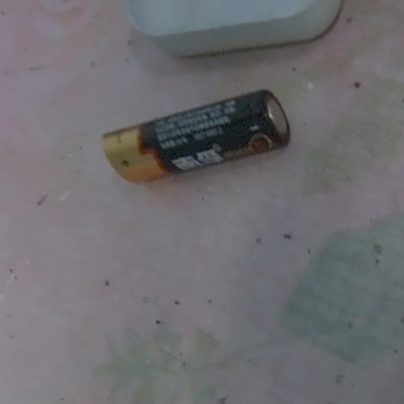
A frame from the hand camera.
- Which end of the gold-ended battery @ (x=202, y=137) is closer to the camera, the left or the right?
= the right end
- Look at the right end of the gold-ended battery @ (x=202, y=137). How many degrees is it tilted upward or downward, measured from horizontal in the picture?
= upward by 16°
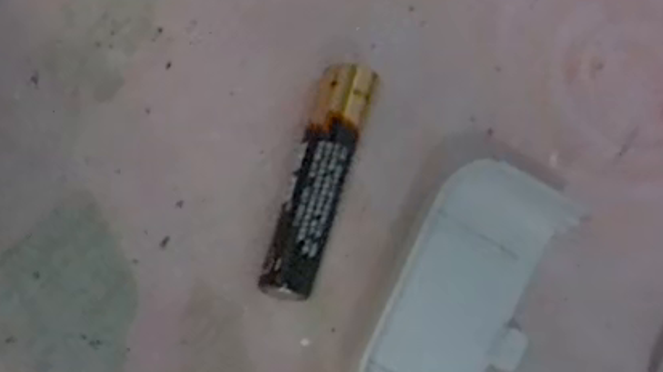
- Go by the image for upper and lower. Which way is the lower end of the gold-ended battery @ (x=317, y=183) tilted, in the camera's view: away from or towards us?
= towards us
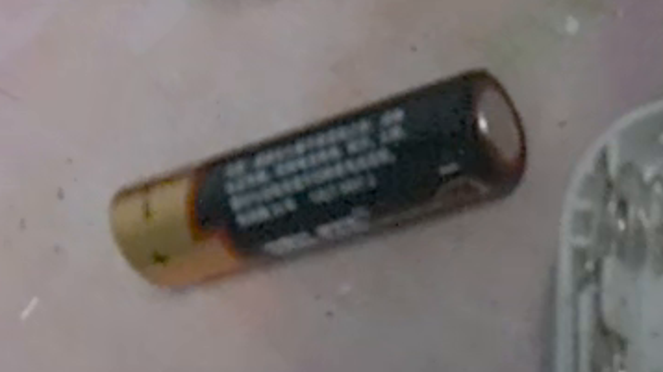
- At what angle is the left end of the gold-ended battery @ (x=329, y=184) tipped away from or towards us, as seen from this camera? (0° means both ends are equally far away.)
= away from us by 35°
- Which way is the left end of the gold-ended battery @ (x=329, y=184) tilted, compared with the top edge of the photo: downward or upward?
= downward
